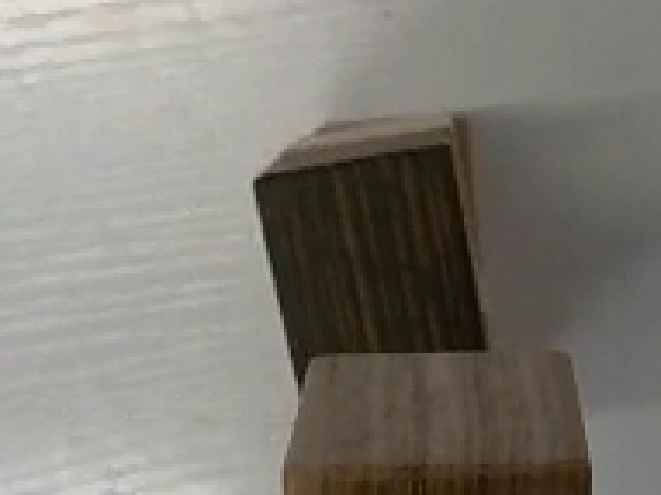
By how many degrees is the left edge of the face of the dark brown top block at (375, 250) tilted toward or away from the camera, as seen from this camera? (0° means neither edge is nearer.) away from the camera by 2°
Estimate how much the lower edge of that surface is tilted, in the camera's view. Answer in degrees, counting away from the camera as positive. 7
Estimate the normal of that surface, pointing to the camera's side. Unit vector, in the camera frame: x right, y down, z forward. x=-0.06, y=0.12, z=-0.99
